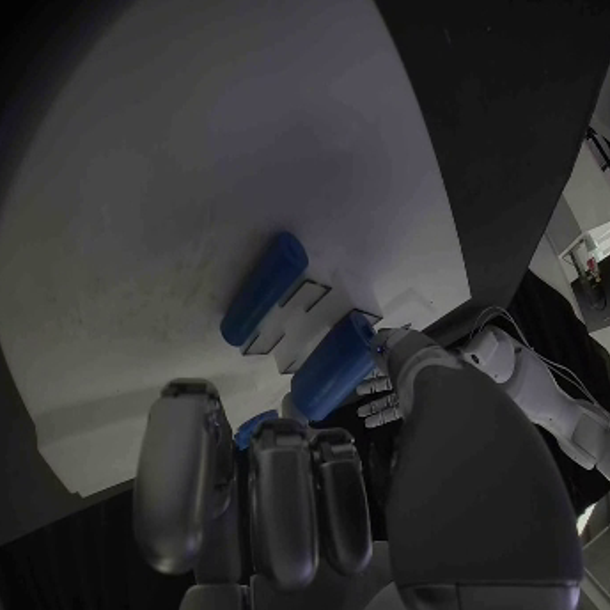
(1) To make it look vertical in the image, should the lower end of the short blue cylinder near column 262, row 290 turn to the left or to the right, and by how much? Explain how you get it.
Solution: Ends: lower column 228, row 342; upper column 299, row 241
Result: Turn it 35° to the right
